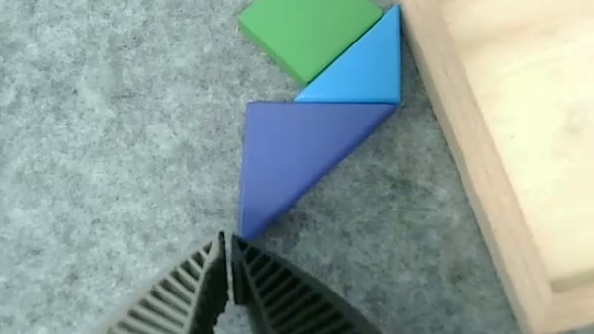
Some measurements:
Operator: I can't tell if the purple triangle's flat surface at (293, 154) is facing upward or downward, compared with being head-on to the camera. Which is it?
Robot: Upward.
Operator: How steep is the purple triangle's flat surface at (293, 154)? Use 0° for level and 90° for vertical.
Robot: 3°.
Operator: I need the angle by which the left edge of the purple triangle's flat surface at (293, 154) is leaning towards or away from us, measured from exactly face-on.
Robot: 3° away from us.
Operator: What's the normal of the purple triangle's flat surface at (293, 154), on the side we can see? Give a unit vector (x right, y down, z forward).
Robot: x=-0.04, y=-0.23, z=-0.97
